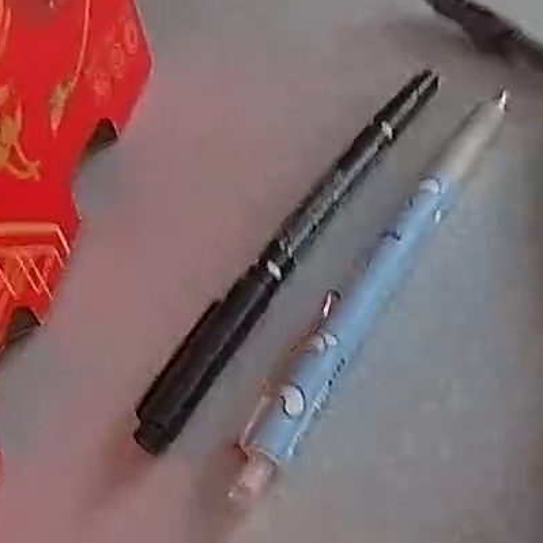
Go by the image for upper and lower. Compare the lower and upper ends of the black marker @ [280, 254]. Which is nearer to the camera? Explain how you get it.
Ends: upper [436, 75]; lower [140, 447]
Axis, lower to upper (right, down, forward): (0.55, -0.69, 0.48)
Result: The lower end
